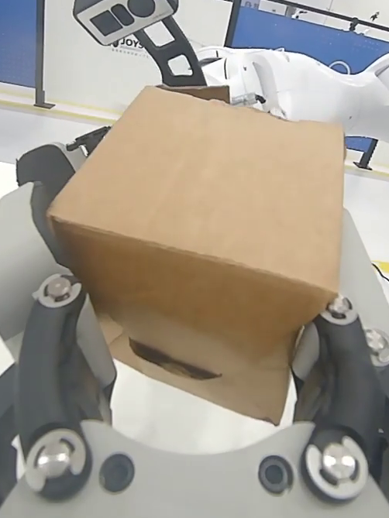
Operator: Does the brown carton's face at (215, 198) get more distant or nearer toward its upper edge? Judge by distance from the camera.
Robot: more distant
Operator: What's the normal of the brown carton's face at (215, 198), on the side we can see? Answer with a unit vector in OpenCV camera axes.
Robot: [0.05, -0.57, -0.82]
